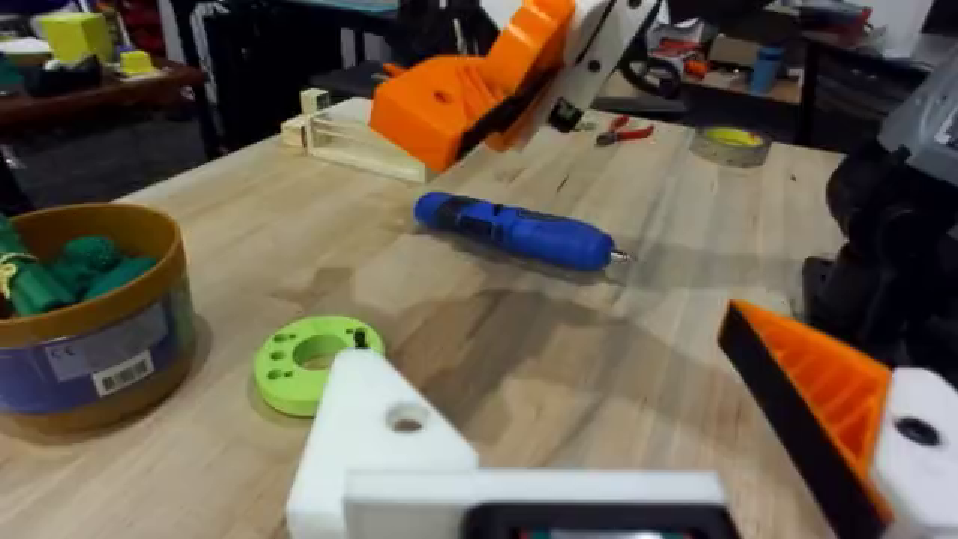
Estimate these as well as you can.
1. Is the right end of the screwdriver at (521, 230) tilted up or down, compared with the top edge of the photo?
Down.
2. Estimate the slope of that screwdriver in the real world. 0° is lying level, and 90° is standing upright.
2°.
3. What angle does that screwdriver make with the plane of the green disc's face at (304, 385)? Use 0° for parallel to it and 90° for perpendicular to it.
2°.
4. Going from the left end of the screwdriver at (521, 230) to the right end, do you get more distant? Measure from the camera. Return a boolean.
False
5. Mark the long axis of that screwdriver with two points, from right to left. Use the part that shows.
(629, 258) and (416, 202)
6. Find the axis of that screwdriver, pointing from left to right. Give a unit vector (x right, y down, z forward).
[0.88, 0.27, -0.39]
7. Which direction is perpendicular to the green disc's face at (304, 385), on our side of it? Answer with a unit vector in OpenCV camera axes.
[0.05, -0.84, -0.55]
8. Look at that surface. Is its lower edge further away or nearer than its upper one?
Nearer.
